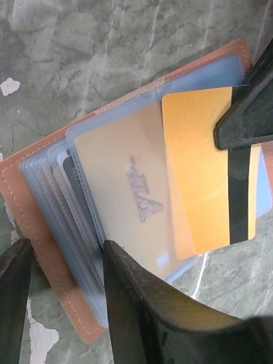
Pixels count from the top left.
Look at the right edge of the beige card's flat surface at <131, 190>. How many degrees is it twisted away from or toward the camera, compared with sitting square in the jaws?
away by 33°
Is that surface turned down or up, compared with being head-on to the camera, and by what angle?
down by 2°
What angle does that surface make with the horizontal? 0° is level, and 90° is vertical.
9°
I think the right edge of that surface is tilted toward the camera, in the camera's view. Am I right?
no
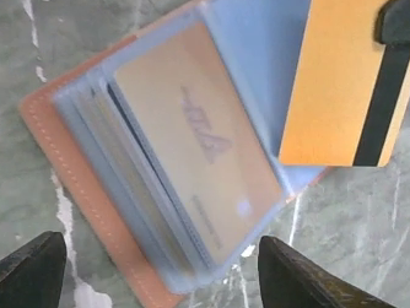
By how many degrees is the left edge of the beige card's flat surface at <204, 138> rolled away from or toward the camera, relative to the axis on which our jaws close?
toward by 37°
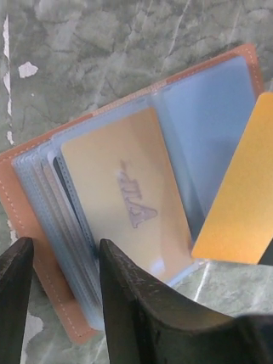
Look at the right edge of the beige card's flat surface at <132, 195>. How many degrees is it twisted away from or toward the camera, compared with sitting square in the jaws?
away by 22°
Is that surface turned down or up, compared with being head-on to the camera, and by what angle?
down by 8°
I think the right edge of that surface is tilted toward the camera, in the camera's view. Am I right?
no
